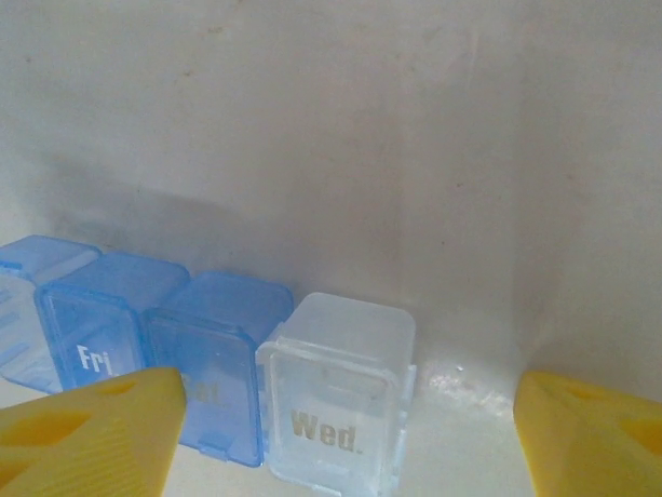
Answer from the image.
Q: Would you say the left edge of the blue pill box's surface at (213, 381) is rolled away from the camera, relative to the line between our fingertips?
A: Yes.
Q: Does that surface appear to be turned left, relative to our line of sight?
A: Yes.
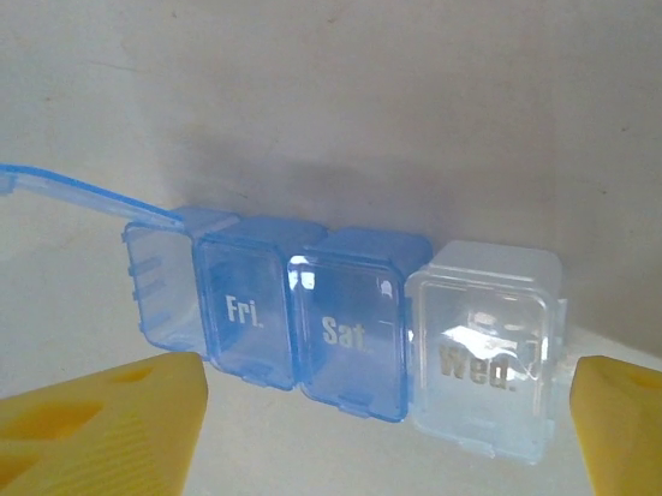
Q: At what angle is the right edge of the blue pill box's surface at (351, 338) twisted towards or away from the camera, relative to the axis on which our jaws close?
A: 23 degrees towards the camera.
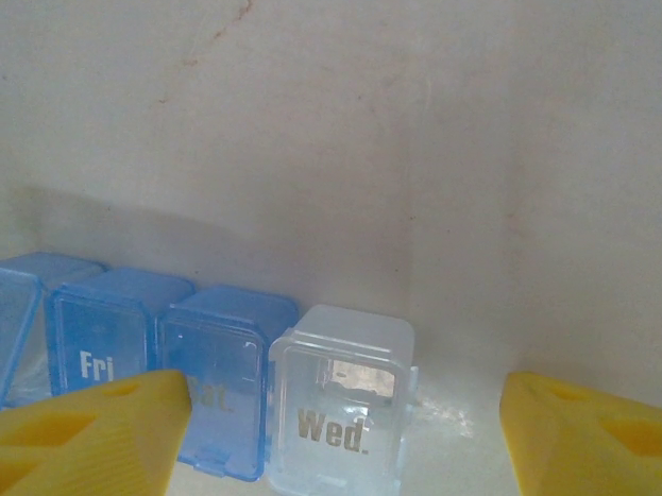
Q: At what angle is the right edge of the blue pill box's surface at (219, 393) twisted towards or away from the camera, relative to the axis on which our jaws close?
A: 14 degrees towards the camera.
